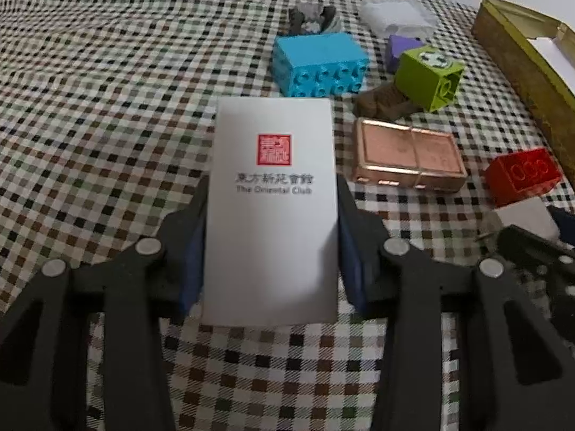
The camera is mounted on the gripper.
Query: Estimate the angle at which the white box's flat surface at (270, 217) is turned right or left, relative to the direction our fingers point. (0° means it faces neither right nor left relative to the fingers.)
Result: Right by 3 degrees.
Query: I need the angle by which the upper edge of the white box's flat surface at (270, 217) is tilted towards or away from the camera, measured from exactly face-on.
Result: Away from the camera by 6 degrees.
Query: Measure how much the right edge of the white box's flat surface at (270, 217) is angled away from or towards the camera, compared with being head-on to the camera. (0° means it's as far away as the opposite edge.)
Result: Away from the camera by 2 degrees.
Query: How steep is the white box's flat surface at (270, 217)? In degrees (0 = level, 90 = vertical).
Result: 21 degrees.
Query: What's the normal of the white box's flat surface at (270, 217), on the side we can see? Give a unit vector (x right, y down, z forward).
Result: x=0.09, y=-0.11, z=-0.99
